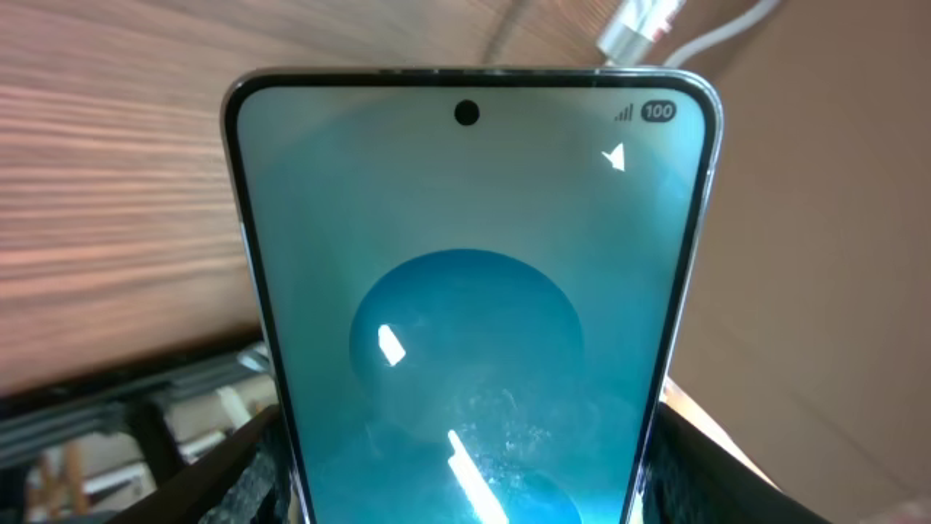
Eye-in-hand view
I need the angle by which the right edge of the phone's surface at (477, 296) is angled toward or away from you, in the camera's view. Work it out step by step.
Normal (right, down, forward): x=-0.01, y=0.38, z=-0.92
Result: away from me by 1 deg
